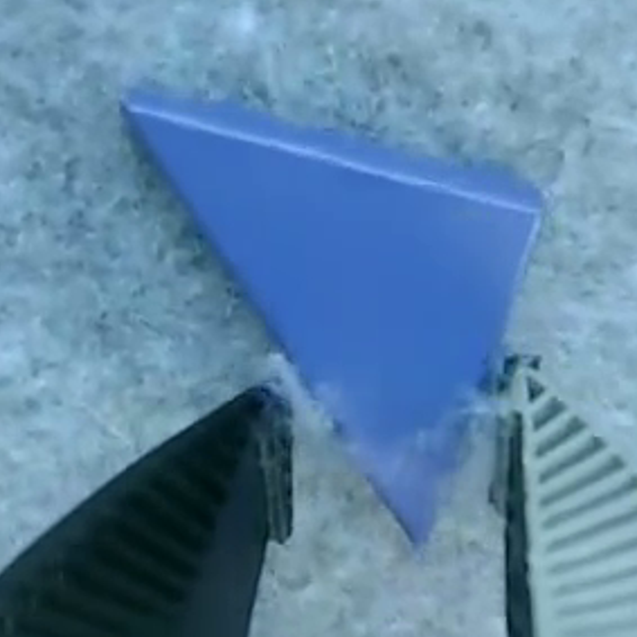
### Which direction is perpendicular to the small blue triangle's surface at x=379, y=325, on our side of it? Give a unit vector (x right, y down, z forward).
(-0.06, 0.45, -0.89)

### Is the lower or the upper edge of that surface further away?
the lower edge

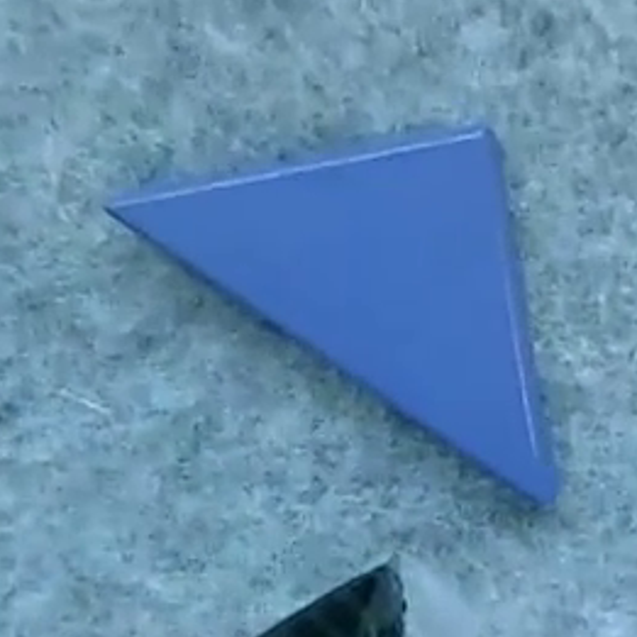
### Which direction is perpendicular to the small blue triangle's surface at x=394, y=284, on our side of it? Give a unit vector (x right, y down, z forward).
(-0.19, 0.15, -0.97)

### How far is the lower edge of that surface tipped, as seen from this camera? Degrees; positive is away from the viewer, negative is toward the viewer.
7

